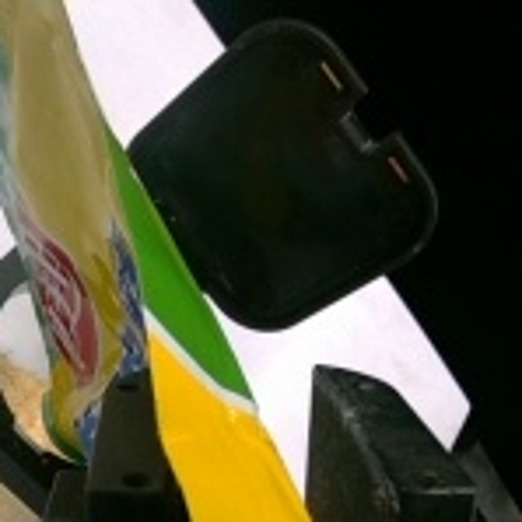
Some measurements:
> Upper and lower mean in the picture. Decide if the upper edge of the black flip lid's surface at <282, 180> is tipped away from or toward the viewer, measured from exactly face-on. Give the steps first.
Normal (right, down, forward): x=-0.30, y=0.40, z=-0.87
Result: Toward
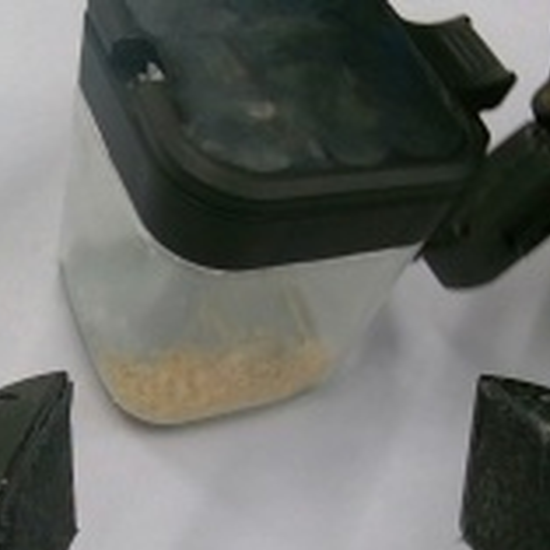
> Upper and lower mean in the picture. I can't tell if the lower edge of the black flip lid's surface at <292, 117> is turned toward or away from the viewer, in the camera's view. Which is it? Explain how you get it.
Normal (right, down, forward): x=0.30, y=-0.58, z=-0.75
Result: Toward
